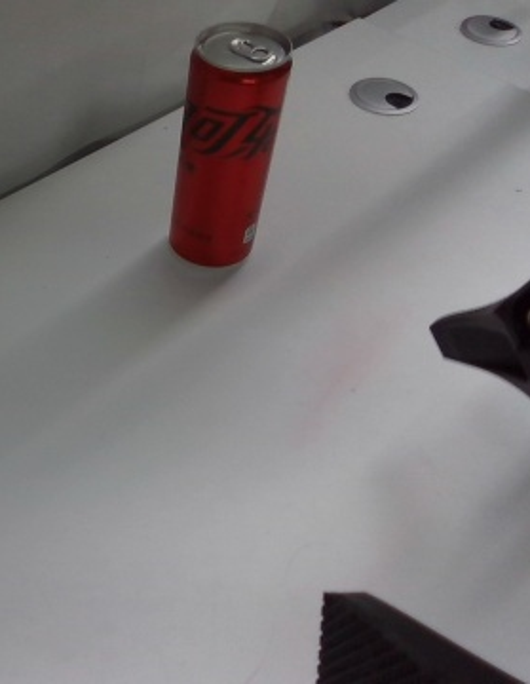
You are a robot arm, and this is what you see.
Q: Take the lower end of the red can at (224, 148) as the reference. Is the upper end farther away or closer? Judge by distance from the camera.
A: Closer
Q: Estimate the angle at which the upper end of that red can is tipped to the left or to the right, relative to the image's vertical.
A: To the right by 10°
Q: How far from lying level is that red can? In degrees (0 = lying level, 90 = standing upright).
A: 79°
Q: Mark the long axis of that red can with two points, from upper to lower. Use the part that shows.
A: (247, 23) and (203, 265)
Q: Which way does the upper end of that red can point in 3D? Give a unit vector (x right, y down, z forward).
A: (0.18, -0.75, -0.63)
